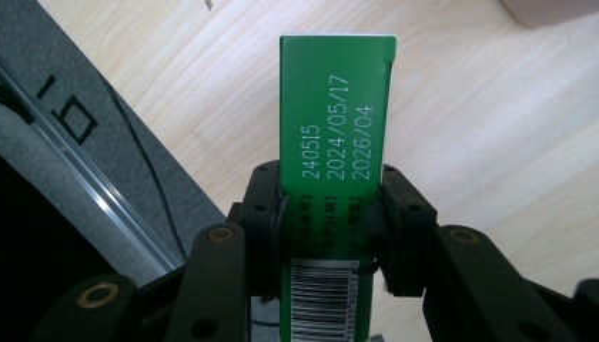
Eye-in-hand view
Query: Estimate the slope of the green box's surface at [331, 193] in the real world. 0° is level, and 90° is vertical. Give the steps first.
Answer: Normal (right, down, forward): x=-0.04, y=0.20, z=-0.98
Up: x=-0.16, y=0.23, z=-0.96
Result: 7 deg.
